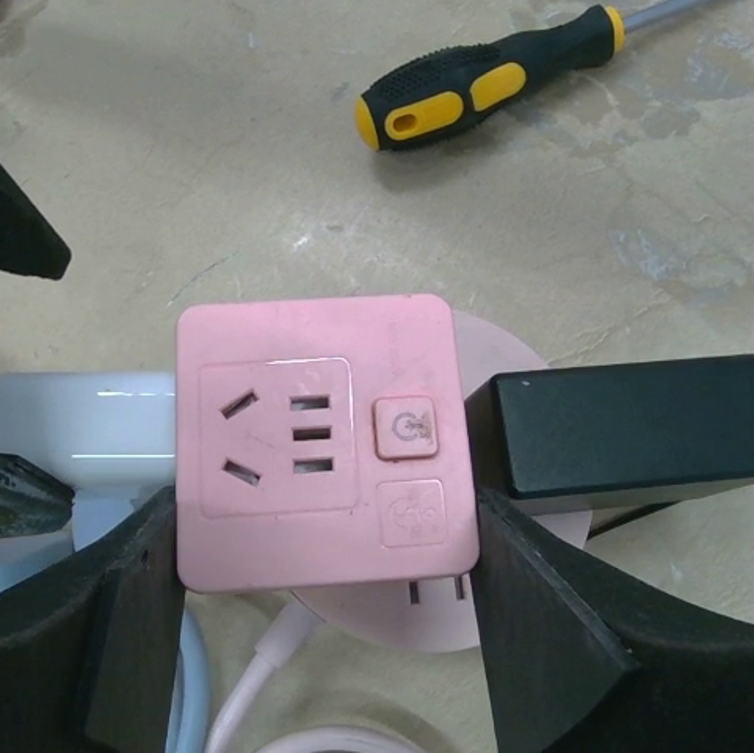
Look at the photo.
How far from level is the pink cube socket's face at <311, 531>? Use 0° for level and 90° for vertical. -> 13 deg
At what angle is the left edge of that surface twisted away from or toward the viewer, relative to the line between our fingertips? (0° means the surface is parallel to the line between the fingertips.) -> 1 deg toward
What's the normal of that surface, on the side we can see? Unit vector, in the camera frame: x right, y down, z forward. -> x=0.07, y=-0.30, z=-0.95
